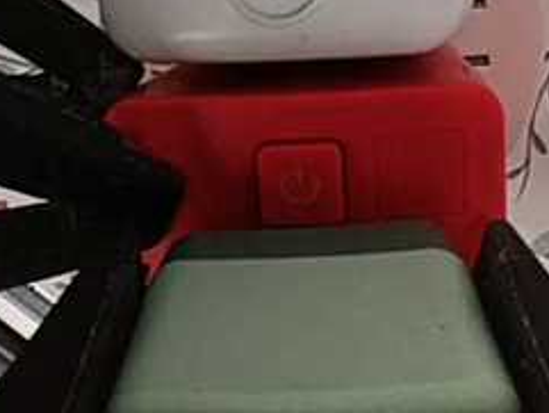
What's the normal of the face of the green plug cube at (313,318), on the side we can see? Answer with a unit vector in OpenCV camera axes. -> (-0.08, -0.90, -0.42)
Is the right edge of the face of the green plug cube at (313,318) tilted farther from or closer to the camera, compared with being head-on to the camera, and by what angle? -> closer by 7 degrees
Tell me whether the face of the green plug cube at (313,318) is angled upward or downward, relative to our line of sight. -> up
